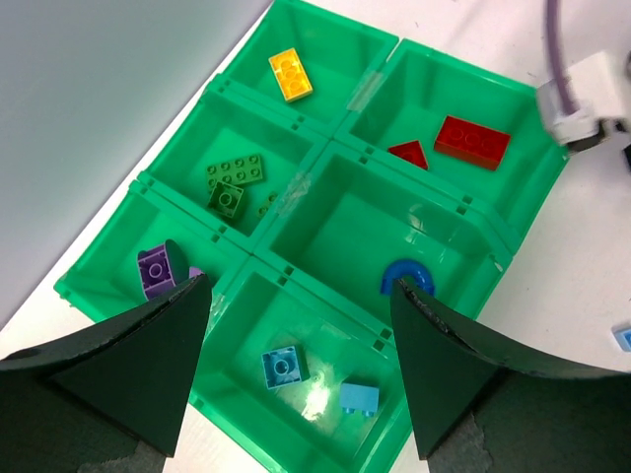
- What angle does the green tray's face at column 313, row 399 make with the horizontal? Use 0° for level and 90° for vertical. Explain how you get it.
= Normal (right, down, forward): (-0.17, -0.28, -0.94)
Up: (-0.16, -0.29, -0.94)
Result: 1 deg
